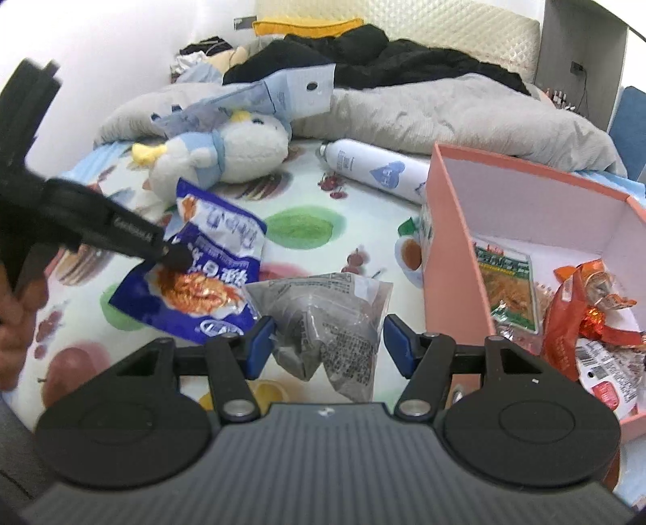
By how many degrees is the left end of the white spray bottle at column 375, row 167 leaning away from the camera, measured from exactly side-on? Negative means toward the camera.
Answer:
26
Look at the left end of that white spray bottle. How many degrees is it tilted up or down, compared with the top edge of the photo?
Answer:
20° up
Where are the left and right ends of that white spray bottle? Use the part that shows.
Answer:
column 320, row 149 and column 430, row 188
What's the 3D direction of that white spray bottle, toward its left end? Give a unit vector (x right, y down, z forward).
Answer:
x=-0.78, y=-0.44, z=0.45
